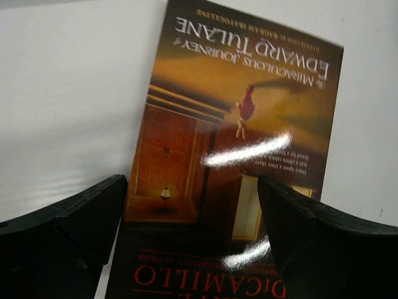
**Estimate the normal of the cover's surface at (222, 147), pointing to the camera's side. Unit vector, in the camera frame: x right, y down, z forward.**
x=0.23, y=-0.04, z=-0.97

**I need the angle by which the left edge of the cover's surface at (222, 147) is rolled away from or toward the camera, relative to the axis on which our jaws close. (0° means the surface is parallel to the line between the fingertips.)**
Toward by 14 deg

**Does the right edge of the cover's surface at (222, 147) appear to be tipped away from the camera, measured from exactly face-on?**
Yes

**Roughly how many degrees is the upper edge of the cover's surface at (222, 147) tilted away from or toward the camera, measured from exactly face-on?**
Away by 3 deg

